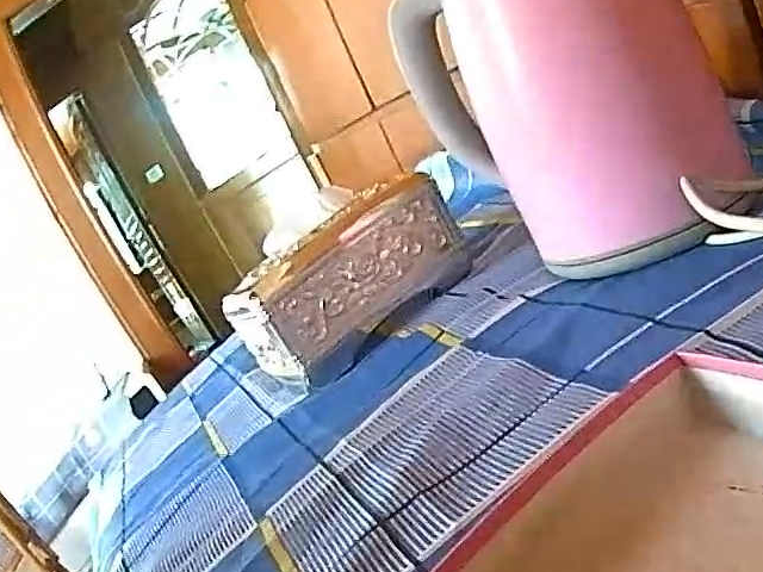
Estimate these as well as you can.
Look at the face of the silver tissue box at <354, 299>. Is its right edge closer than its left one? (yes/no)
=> no
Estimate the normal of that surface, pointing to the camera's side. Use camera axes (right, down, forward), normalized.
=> (0.34, -0.05, -0.94)
